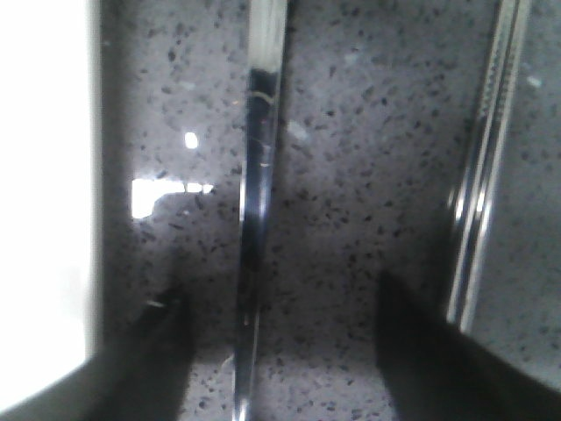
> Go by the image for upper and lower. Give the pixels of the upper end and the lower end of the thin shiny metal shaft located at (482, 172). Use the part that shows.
(513, 0) and (454, 328)
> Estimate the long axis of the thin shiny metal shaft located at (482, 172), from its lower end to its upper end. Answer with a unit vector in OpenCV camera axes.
[0.07, -0.96, -0.26]
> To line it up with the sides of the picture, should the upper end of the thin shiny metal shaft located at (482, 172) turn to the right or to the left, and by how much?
turn it 10° left
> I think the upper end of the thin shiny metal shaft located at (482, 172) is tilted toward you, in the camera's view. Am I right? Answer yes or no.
yes
